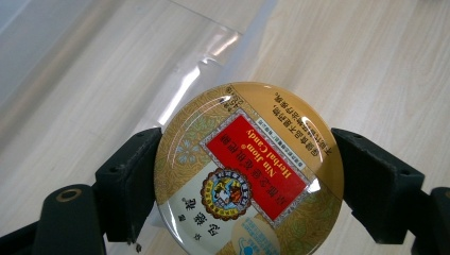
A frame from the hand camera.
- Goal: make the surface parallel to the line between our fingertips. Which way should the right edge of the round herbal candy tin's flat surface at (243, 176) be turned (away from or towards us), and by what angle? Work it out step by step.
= Normal (right, down, forward): [0.01, -0.14, -0.99]
Line between the fingertips: [1.00, 0.01, 0.00]
Result: Turn it 1° towards us.
